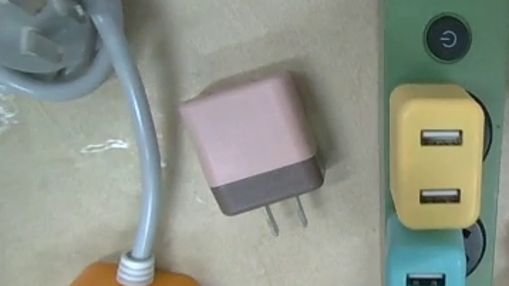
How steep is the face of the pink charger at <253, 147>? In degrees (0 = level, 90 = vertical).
3°.
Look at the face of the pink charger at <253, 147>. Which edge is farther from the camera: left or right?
Left.
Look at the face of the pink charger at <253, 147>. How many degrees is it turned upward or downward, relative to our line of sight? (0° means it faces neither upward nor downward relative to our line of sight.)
Down by 11°.
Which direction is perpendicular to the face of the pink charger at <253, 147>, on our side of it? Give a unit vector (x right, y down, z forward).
[-0.15, 0.18, -0.97]
